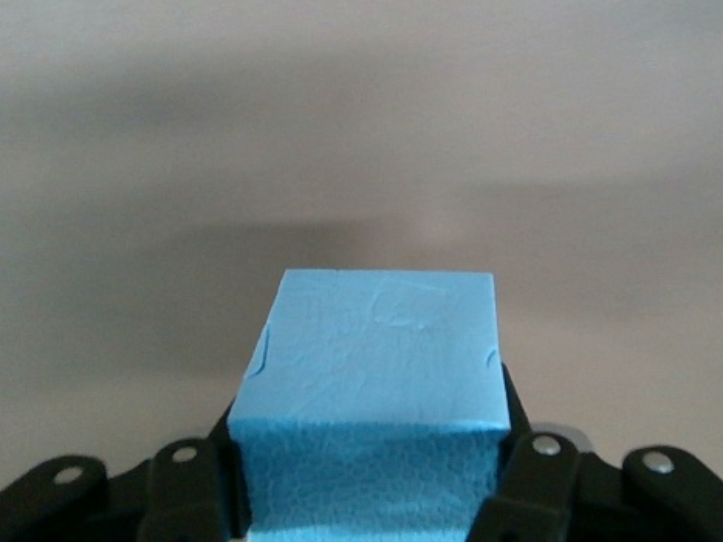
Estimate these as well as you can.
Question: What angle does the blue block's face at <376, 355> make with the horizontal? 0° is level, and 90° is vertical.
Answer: 86°

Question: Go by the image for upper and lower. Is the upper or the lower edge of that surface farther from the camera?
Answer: upper

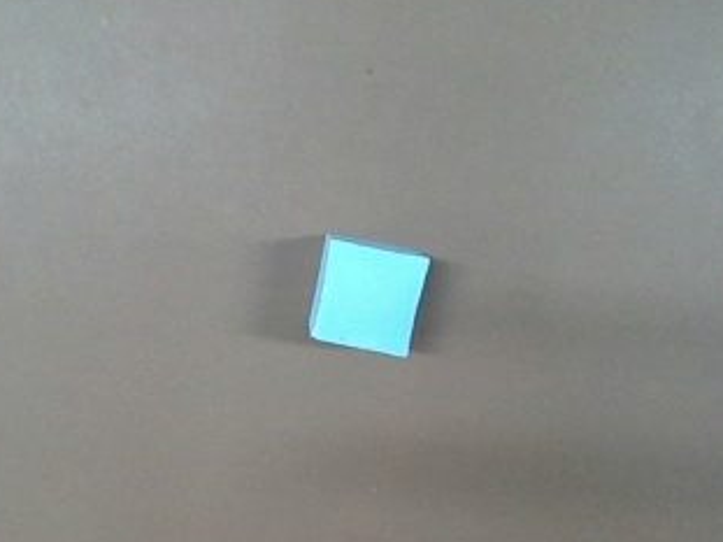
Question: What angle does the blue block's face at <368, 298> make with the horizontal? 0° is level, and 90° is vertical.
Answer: 2°

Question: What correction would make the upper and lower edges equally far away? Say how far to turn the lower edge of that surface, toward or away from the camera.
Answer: turn it 6° toward the camera

